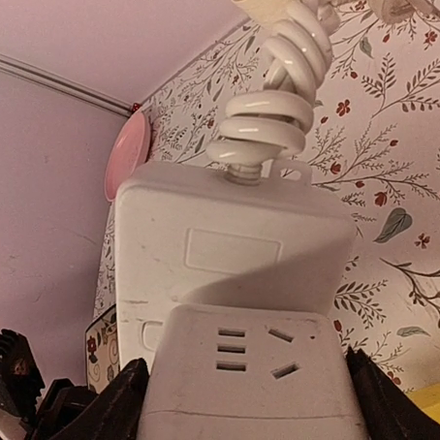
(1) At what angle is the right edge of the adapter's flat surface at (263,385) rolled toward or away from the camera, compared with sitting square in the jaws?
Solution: 7 degrees away from the camera
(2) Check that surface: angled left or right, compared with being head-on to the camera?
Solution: right
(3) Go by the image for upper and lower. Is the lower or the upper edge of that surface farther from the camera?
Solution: the upper edge
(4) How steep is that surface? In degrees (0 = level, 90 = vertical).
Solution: 68 degrees
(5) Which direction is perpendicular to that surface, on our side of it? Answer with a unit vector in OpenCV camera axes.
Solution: (0.08, -0.92, -0.40)
